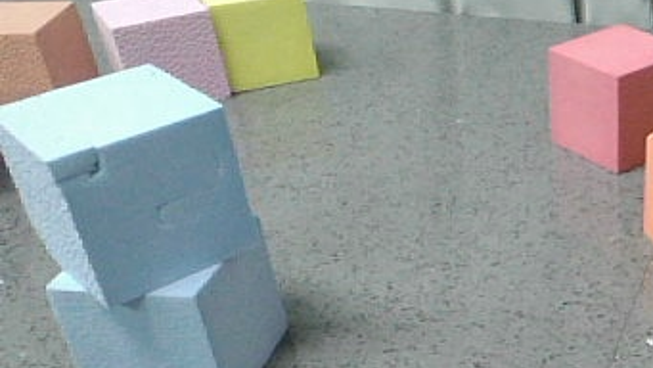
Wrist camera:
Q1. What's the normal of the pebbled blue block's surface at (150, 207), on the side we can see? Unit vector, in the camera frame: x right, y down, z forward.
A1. (0.49, 0.33, -0.81)

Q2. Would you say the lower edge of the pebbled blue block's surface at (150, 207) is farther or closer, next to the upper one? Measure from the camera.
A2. Farther

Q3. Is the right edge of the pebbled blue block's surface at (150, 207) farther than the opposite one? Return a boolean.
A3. True

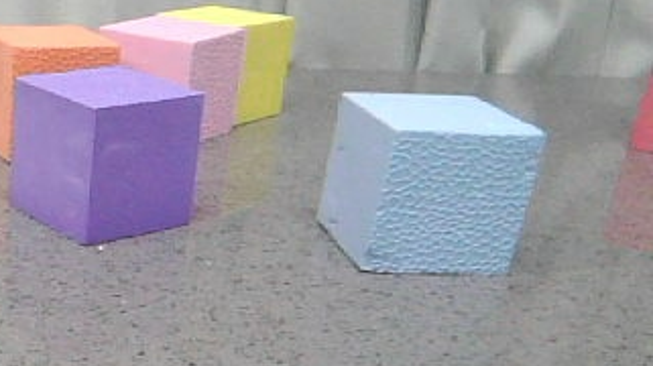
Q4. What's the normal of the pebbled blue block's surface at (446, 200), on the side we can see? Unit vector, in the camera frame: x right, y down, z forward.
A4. (0.30, 0.32, -0.90)

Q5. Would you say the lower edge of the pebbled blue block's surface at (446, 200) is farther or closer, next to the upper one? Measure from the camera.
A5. Farther

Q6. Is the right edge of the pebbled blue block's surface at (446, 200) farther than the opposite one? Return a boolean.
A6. True

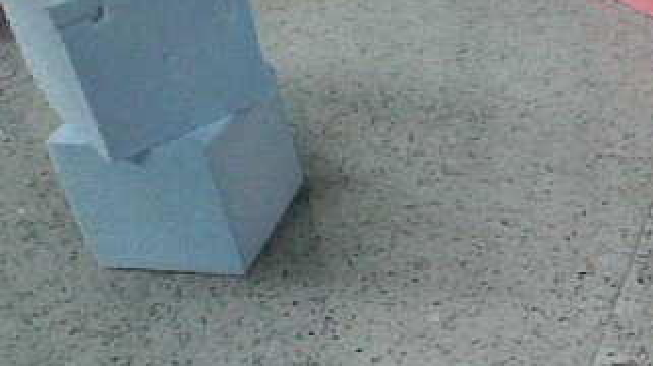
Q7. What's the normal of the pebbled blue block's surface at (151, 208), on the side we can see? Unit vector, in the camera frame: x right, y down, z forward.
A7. (-0.36, 0.59, -0.72)

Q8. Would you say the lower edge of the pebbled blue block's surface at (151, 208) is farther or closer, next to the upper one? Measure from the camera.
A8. Farther

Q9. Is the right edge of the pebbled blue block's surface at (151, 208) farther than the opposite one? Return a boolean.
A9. False

